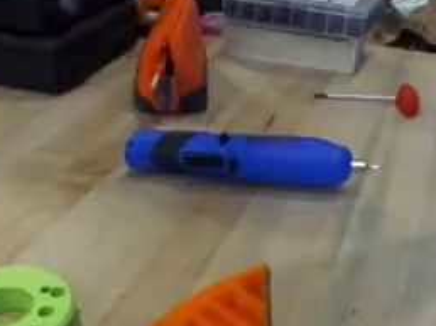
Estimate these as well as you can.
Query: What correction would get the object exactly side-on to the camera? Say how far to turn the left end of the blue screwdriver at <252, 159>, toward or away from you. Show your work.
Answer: Ends: left <125, 151>; right <377, 166>
Axis, right to left (right, down, forward): (-0.98, -0.05, 0.17)
Result: turn it toward me by 7°
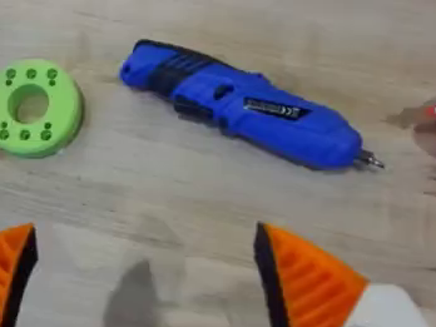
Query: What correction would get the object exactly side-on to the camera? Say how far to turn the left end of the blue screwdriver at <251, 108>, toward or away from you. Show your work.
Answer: Ends: left <128, 51>; right <383, 168>
Axis, right to left (right, down, forward): (-0.89, -0.45, 0.11)
Result: turn it toward me by 7°
